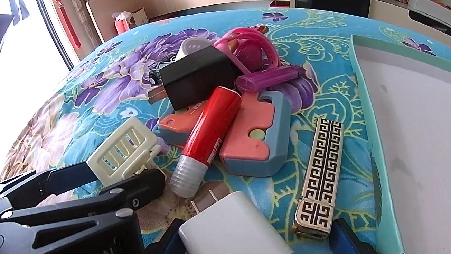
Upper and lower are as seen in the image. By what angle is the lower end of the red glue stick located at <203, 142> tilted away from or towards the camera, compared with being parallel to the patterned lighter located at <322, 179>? 23 degrees away from the camera
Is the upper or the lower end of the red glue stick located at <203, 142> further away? the upper end
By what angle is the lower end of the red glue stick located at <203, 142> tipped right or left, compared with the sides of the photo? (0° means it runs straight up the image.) 27 degrees left
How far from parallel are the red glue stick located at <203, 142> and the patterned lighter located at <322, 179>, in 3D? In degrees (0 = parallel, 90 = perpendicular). 23 degrees
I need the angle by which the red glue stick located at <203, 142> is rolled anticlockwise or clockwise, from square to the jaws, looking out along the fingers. 26 degrees clockwise
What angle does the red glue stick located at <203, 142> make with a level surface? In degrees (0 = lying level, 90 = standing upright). 18 degrees
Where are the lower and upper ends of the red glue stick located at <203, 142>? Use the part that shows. <178, 195> and <232, 89>
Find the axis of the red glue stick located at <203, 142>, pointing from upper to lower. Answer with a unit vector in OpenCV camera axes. [-0.44, 0.86, -0.26]
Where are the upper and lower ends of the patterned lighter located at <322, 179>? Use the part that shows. <330, 120> and <311, 237>
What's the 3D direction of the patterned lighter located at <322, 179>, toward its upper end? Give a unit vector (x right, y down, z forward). [0.39, -0.69, 0.62]
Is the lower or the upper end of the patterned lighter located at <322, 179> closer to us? the lower end
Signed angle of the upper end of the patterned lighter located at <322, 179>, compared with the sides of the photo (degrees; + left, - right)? -9
